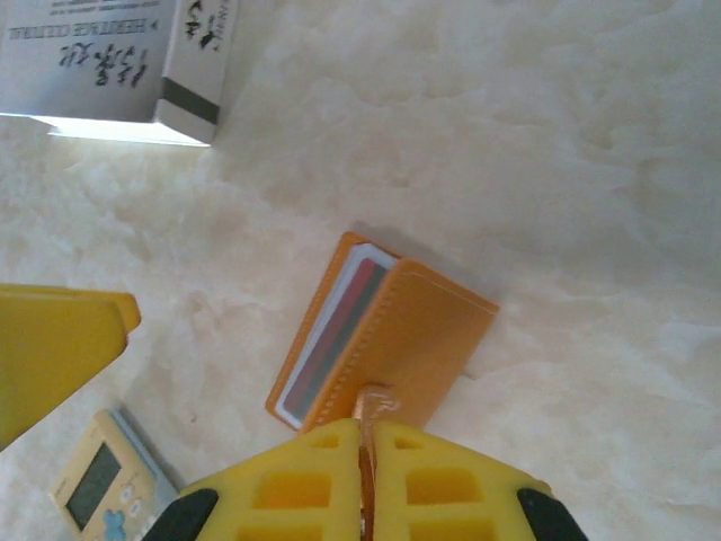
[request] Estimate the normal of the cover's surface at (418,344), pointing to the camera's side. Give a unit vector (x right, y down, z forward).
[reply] x=0.45, y=0.31, z=-0.84
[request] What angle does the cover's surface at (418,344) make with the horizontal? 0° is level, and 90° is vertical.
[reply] 57 degrees
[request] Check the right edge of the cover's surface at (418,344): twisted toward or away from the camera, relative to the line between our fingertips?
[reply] Away from the camera
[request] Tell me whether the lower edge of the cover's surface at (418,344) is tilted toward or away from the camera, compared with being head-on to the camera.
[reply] Away from the camera
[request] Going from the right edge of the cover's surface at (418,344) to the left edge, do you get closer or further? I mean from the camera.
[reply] Closer
